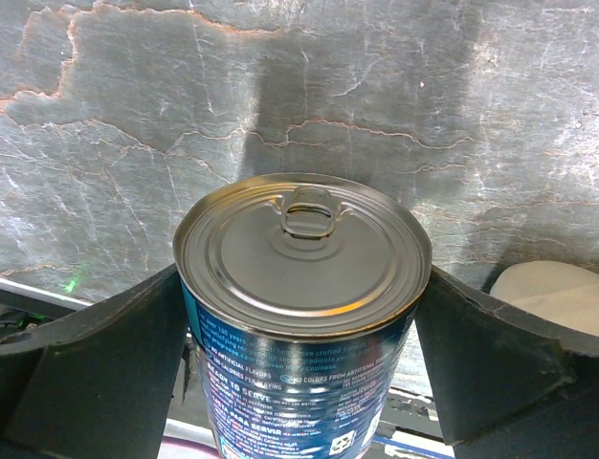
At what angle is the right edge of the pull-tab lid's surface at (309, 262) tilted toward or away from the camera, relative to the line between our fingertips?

3 degrees away from the camera

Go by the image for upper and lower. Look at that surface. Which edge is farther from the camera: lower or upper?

the upper edge

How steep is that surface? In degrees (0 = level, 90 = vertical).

85 degrees

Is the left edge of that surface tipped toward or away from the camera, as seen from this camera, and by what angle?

5 degrees toward the camera

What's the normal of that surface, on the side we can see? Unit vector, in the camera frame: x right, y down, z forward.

x=0.05, y=-0.76, z=-0.65

